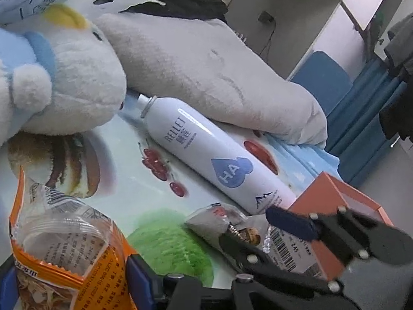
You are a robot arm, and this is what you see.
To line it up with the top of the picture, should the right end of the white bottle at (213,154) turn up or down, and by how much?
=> turn it 38° up
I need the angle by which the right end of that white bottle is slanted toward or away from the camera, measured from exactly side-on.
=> 9° away from the camera
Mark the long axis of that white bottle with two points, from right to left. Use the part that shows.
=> (284,214) and (137,100)
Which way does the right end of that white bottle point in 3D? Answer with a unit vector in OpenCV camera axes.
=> x=0.80, y=0.59, z=0.13
